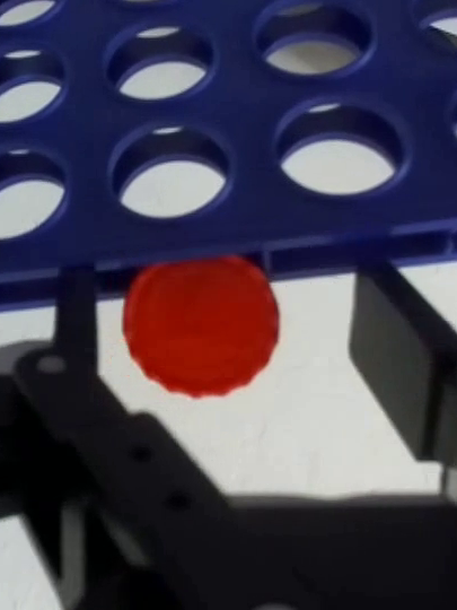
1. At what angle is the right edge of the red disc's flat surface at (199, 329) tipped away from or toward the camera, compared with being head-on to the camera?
6 degrees away
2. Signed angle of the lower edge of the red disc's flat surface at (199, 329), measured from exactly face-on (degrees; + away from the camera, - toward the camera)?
4
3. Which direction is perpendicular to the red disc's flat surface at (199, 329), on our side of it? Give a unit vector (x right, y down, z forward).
x=0.14, y=0.05, z=-0.99
